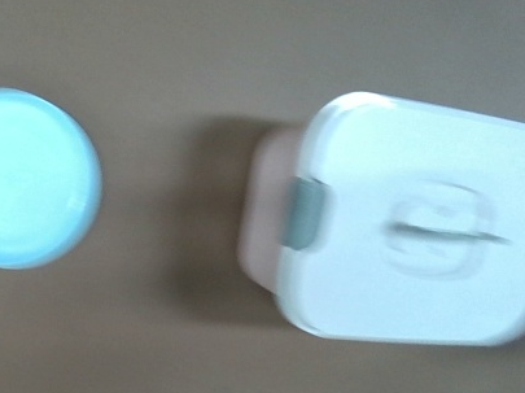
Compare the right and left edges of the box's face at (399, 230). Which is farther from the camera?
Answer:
The right edge.
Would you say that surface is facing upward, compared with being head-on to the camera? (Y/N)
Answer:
N
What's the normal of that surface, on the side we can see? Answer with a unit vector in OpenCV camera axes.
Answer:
x=0.50, y=0.10, z=-0.86
